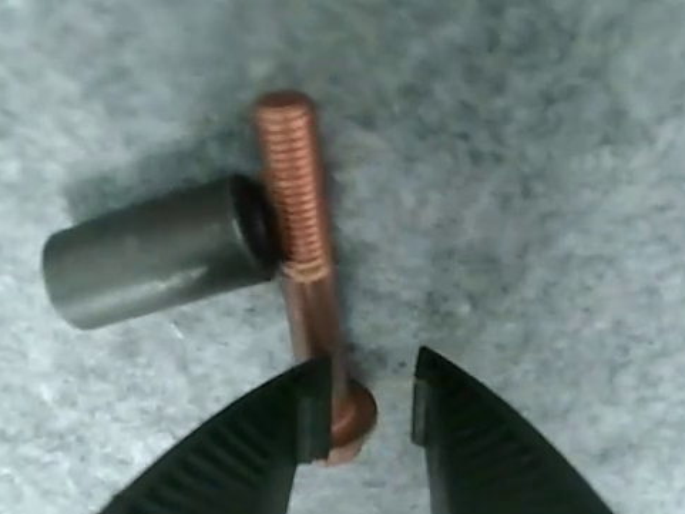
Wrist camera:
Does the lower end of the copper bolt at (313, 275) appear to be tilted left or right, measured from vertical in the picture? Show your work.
Ends: lower (354, 459); upper (271, 92)
Result: right

